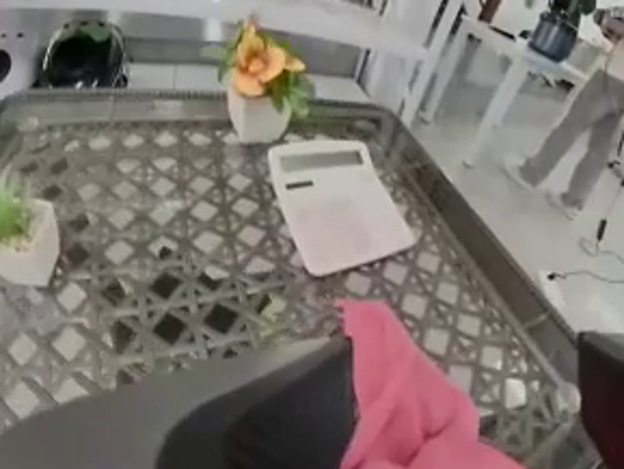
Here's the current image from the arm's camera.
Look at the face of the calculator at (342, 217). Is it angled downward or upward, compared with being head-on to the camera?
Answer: upward
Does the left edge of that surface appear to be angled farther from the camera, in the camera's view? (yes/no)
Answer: no
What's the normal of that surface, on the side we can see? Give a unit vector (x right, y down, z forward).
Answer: x=0.16, y=-0.53, z=-0.83
